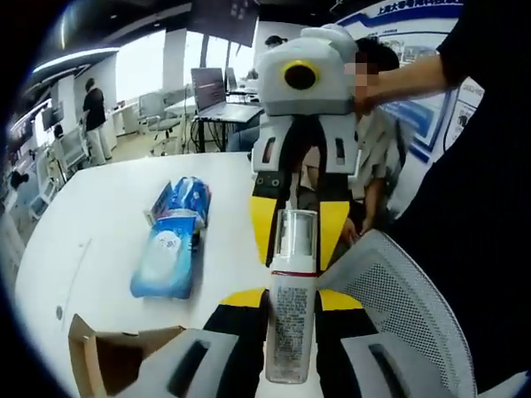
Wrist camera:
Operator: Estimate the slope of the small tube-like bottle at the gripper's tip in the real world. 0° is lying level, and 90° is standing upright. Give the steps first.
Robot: Ends: upper x=297, y=210; lower x=285, y=383
Axis, lower to upper (right, down, forward): (0.13, -0.86, 0.49)
Up: (0.03, -0.78, -0.62)
Result: 22°.
